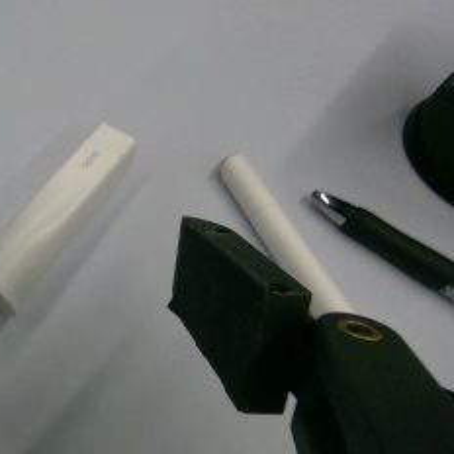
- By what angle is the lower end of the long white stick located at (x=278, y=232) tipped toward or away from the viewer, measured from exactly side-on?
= 17 deg toward the viewer
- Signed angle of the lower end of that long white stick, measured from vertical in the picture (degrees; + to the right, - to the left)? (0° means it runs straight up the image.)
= 36
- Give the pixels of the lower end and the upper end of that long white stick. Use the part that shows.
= (x=340, y=317) and (x=224, y=158)
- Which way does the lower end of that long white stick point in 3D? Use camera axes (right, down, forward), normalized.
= x=0.49, y=0.81, z=-0.34
